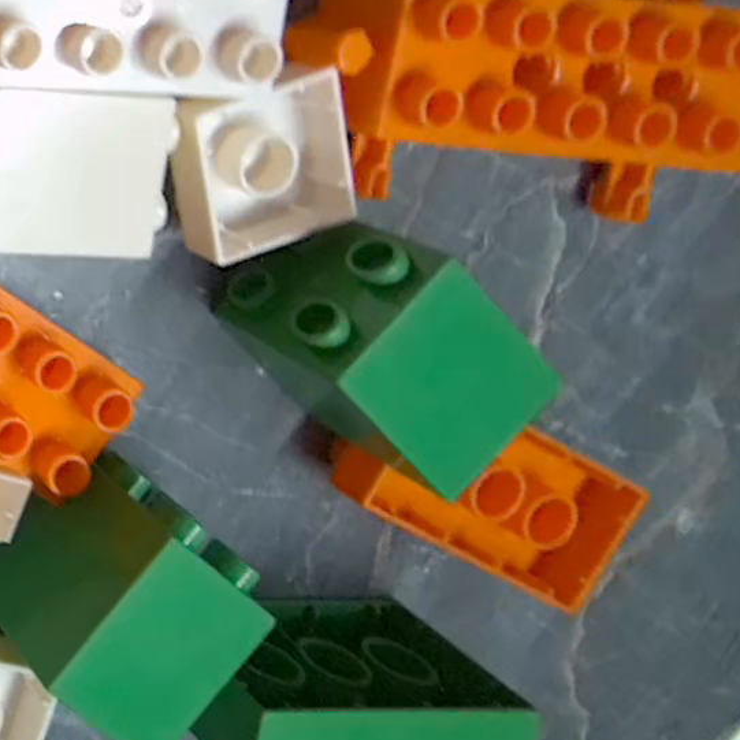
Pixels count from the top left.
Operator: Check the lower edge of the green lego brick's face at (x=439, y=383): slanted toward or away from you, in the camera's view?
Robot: Away from me
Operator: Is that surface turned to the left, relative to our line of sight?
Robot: No
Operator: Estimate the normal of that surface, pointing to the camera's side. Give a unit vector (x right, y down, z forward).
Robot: [0.68, 0.38, -0.63]
